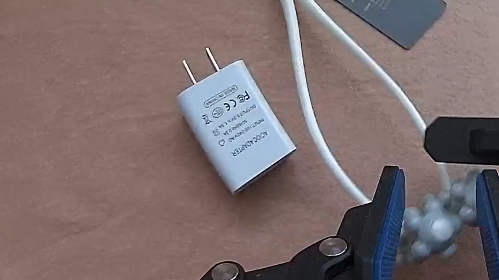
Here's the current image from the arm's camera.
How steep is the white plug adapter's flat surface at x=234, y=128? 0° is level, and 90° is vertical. 2 deg
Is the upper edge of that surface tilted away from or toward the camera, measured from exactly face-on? away from the camera
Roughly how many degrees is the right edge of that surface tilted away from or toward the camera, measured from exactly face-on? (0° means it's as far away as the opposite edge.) 1 deg away from the camera
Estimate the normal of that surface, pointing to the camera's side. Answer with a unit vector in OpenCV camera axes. (0.06, -0.20, -0.98)
